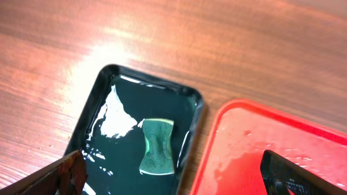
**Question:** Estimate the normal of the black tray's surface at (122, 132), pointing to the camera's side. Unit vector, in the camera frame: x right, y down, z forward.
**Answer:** [0.00, -0.20, -0.98]

